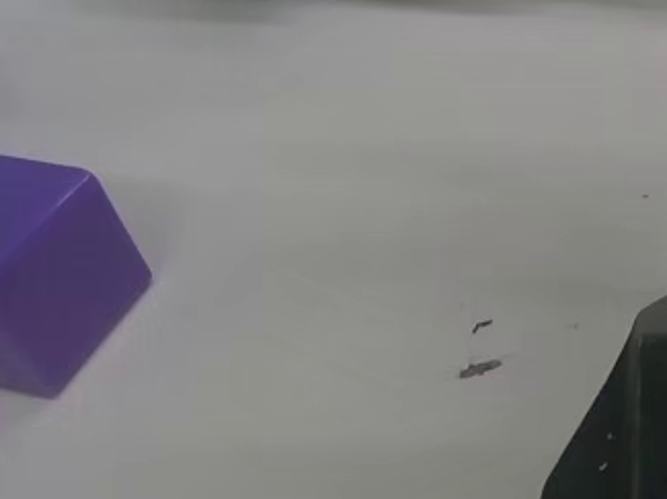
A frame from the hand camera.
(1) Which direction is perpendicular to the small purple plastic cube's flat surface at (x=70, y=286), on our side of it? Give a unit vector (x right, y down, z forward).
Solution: [0.86, 0.22, -0.46]
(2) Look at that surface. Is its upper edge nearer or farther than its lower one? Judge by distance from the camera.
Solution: nearer
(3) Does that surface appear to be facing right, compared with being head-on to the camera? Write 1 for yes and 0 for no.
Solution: 1
